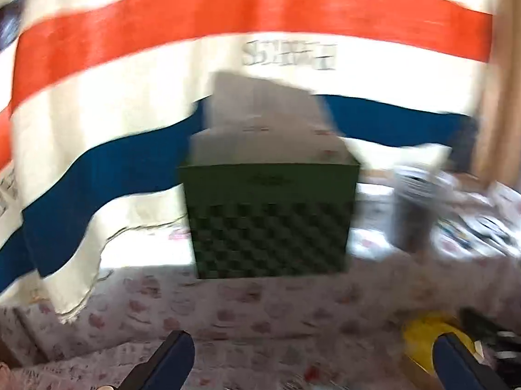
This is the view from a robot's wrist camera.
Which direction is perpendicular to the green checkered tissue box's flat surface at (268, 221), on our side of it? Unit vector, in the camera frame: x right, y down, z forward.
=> (0.01, 0.44, -0.90)
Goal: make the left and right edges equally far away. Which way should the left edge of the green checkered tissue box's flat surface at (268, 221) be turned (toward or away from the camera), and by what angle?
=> turn it 2 degrees away from the camera
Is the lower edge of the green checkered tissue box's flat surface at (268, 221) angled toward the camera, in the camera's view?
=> no
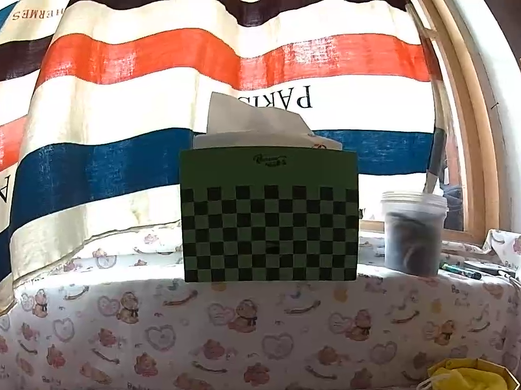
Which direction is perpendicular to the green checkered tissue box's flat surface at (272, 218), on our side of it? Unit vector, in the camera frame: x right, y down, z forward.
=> (0.05, -0.07, -1.00)
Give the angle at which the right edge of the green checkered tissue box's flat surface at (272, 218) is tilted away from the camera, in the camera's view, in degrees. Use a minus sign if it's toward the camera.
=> 5
